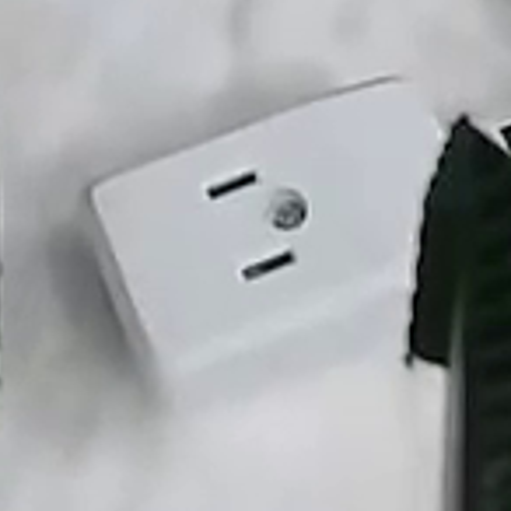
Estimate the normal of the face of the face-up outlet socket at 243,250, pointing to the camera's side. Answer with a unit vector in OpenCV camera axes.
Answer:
[0.06, -0.35, -0.93]
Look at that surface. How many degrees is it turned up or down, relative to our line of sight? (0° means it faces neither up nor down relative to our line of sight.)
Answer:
up by 21°
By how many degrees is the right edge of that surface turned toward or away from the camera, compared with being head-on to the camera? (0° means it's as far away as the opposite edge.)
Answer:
away from the camera by 3°
